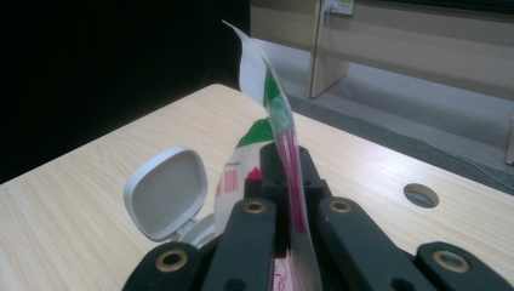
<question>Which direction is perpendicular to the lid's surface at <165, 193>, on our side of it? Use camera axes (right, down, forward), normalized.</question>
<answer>x=0.83, y=0.36, z=-0.43</answer>
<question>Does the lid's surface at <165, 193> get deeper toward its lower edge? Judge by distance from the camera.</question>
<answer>yes</answer>
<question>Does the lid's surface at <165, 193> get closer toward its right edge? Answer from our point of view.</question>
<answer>no</answer>
